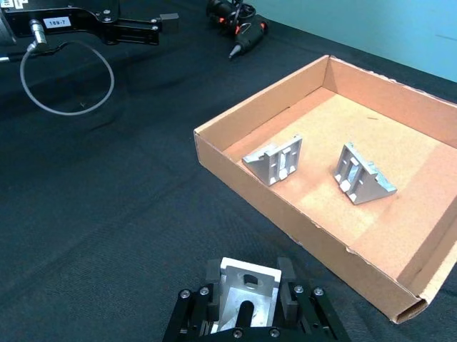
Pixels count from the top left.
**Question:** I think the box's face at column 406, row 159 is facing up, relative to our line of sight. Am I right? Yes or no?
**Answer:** yes

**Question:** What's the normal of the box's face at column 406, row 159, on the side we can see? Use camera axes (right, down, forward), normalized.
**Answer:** (-0.02, -0.68, -0.73)

